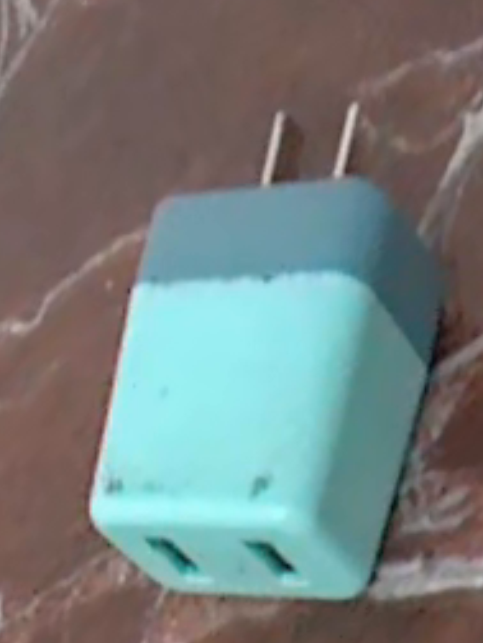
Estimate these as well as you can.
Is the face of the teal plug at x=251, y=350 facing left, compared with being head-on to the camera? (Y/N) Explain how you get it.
Normal (right, down, forward): (-0.51, -0.48, -0.71)
Result: Y
